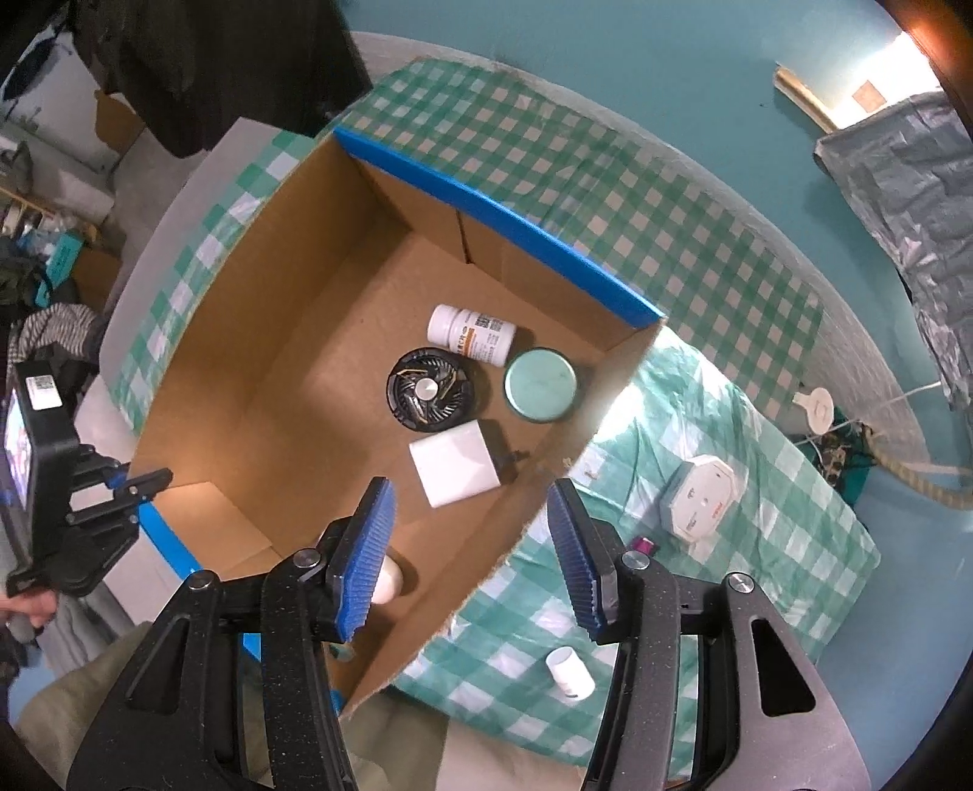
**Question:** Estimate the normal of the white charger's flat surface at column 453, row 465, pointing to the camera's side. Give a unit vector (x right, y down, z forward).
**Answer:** [-0.05, -0.08, -1.00]

